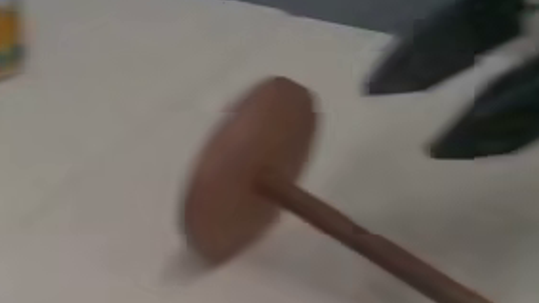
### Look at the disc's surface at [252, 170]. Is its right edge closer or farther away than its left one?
Farther away.

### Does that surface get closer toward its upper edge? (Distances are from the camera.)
Yes.

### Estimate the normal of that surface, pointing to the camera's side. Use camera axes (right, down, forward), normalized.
x=0.76, y=0.35, z=-0.55

